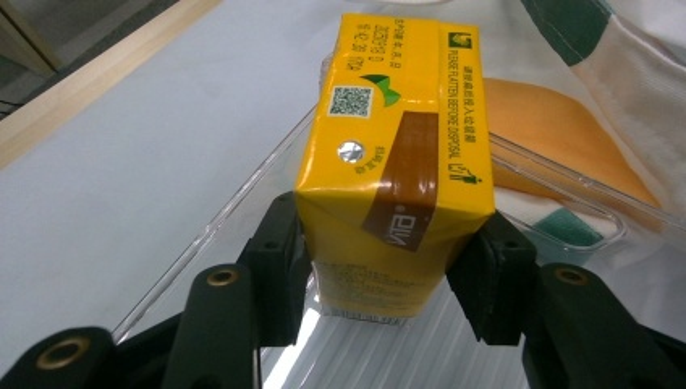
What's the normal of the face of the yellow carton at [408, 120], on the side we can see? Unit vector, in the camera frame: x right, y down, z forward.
(0.01, -0.48, -0.88)
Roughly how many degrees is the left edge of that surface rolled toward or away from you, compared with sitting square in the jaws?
1 deg toward me.
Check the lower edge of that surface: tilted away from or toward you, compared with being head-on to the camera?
Toward me.
